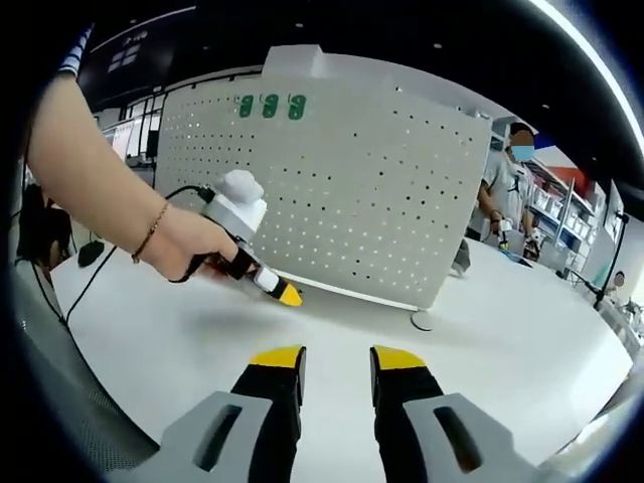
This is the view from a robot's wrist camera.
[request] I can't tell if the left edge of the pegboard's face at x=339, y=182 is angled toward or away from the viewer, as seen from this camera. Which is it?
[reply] Away.
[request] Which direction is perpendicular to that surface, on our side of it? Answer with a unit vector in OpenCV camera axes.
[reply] [-0.24, 0.35, -0.90]
